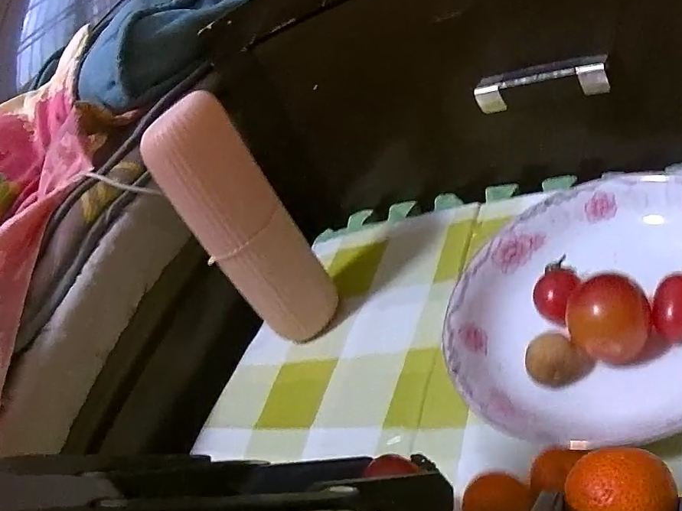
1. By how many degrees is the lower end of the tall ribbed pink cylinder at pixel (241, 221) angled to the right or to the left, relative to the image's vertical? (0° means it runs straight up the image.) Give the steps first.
Ends: lower (322, 331); upper (169, 108)
Result: 34° right.
